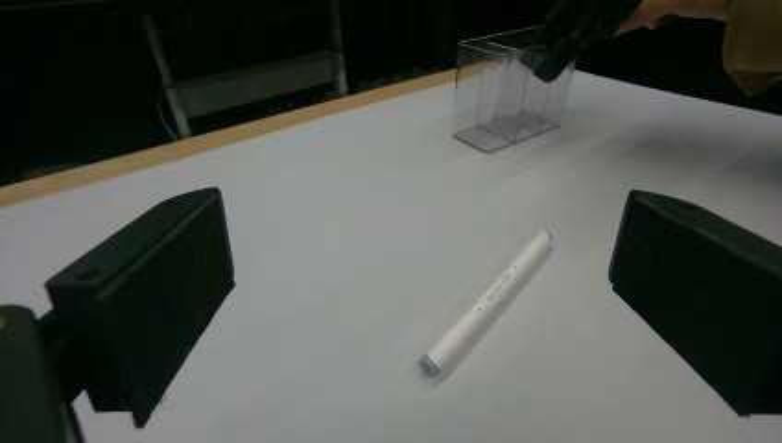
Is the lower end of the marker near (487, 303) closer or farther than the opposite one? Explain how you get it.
Ends: lower (425, 372); upper (549, 233)
Axis, upper to lower (right, down, forward): x=-0.66, y=0.46, z=-0.59
Result: Closer.
